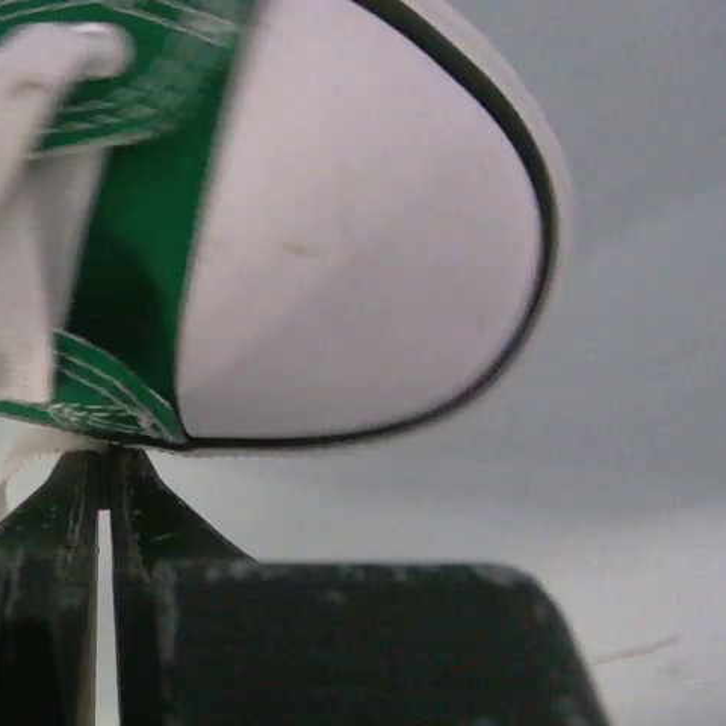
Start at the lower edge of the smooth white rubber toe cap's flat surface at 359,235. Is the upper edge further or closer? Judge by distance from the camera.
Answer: Closer
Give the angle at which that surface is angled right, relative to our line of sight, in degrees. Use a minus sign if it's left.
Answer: 16
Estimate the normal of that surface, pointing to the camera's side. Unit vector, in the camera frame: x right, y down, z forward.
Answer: [0.27, 0.40, -0.88]
